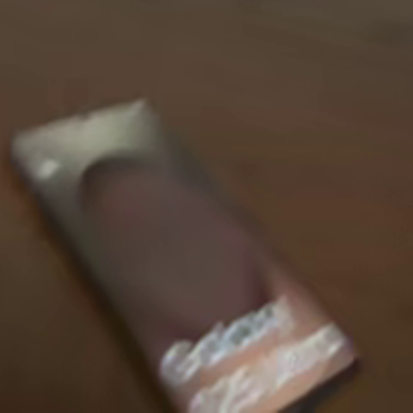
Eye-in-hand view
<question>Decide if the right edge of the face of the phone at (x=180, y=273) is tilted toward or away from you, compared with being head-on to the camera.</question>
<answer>away</answer>
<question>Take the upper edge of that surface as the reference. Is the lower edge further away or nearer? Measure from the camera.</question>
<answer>nearer</answer>
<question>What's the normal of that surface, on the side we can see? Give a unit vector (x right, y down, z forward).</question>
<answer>[0.24, -0.68, -0.69]</answer>
